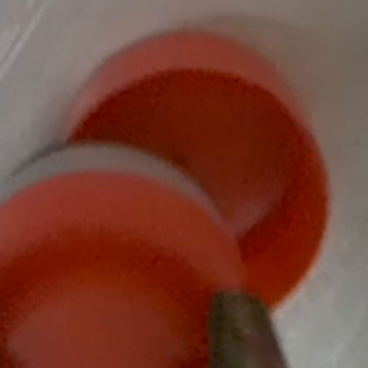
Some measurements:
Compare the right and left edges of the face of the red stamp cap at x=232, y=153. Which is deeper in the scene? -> right
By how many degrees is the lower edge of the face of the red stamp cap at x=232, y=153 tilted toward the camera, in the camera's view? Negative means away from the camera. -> -26
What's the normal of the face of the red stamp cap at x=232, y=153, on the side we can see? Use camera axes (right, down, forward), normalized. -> x=0.11, y=0.45, z=-0.89
